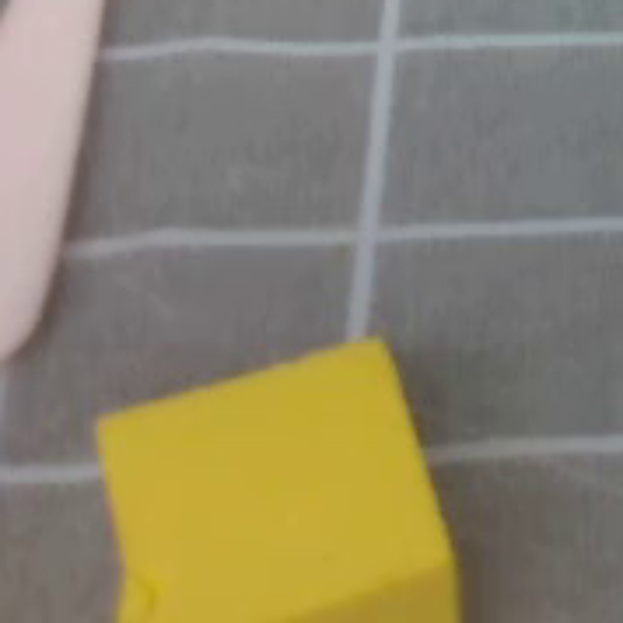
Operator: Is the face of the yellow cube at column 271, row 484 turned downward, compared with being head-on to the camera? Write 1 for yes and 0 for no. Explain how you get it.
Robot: Normal (right, down, forward): (-0.08, -0.58, -0.81)
Result: 0
